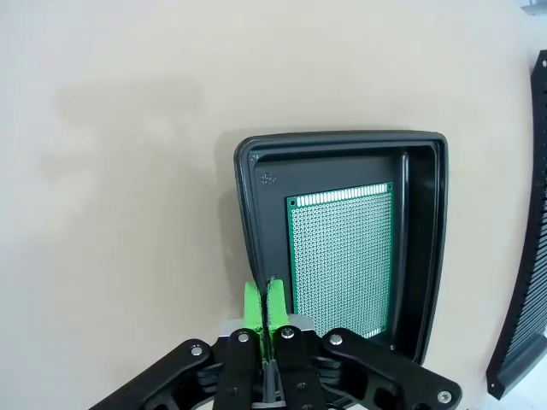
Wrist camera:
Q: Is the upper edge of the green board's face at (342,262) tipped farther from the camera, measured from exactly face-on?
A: no
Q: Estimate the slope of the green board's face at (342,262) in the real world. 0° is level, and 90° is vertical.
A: 1 deg
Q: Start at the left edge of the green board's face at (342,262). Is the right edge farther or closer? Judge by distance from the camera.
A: farther
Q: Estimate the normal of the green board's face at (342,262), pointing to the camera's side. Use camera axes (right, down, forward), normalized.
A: (0.33, 0.16, -0.93)
